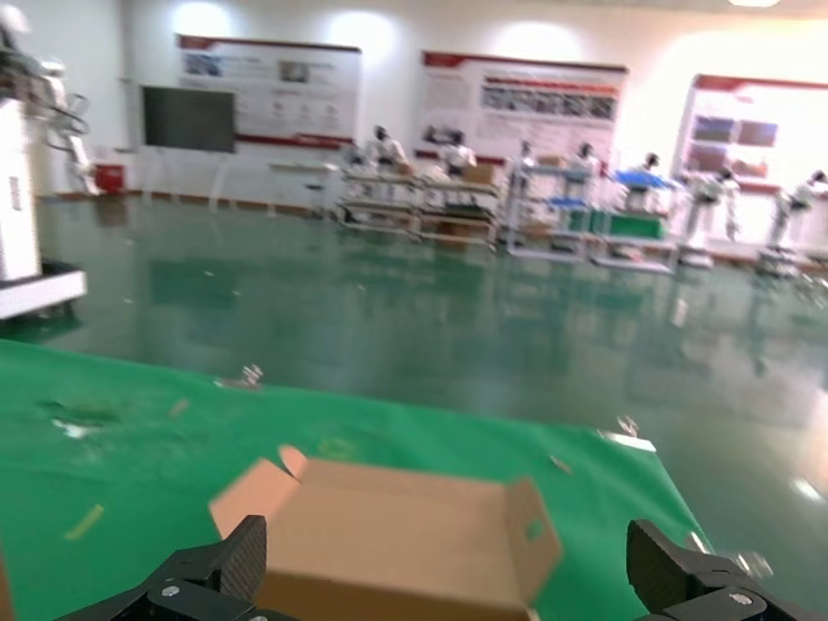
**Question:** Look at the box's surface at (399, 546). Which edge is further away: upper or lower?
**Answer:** the upper edge

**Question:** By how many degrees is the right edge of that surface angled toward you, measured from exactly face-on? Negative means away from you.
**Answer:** -6

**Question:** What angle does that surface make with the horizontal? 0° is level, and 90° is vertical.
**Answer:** 8°

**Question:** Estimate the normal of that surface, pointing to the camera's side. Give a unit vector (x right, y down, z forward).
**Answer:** (0.07, -0.99, -0.13)

